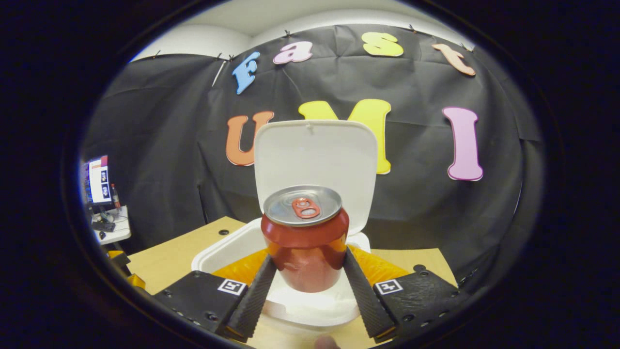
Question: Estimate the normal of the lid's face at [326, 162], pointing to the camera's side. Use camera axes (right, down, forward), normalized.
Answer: x=-0.30, y=0.23, z=-0.93

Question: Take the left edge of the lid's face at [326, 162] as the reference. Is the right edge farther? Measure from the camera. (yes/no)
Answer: No.

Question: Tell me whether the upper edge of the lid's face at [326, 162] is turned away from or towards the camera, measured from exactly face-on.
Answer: Towards.

